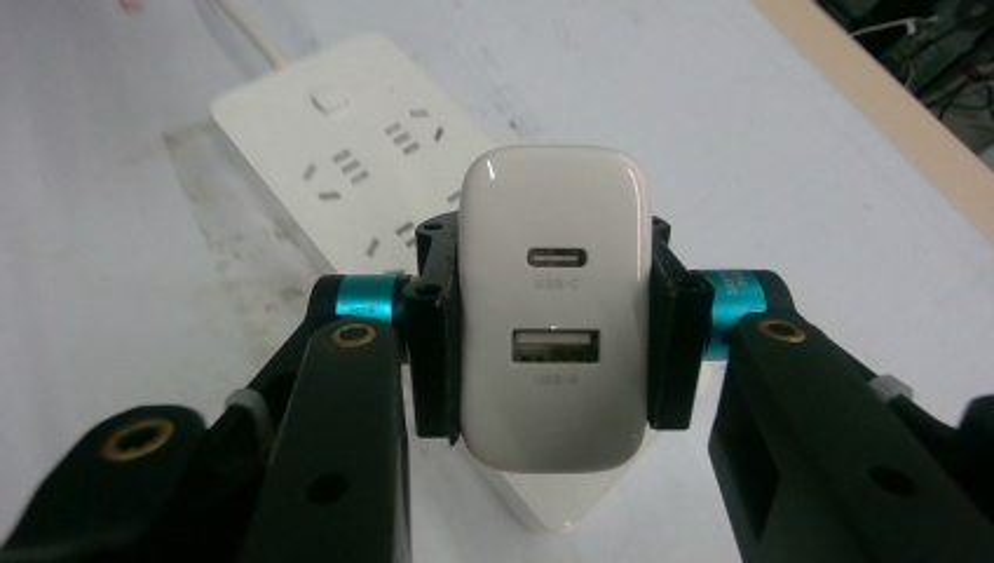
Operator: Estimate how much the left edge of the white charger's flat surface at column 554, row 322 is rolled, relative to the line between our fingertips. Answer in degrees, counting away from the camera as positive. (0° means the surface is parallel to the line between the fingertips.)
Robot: 2
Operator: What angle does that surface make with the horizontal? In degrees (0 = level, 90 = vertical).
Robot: 30°.
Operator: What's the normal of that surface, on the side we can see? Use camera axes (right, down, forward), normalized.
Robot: x=-0.03, y=0.04, z=-1.00
